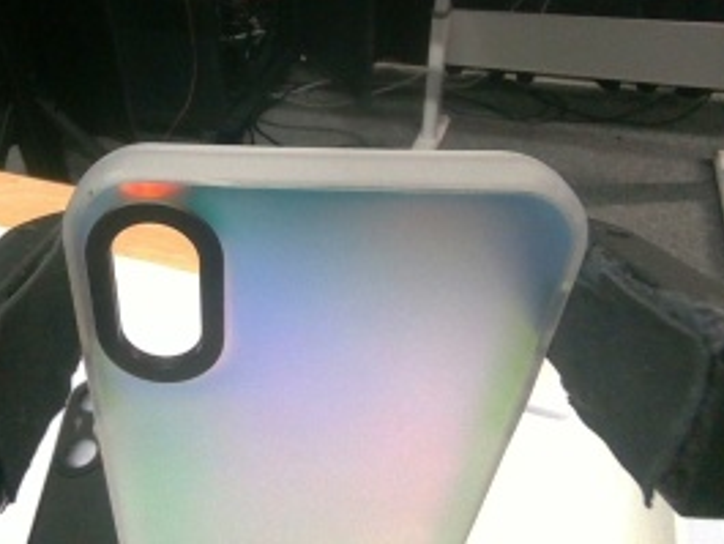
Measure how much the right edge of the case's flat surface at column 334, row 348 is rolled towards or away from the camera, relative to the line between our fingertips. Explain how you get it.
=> Normal (right, down, forward): x=0.16, y=0.55, z=-0.82
Line between the fingertips: x=0.98, y=0.00, z=0.19
Result: 0 degrees
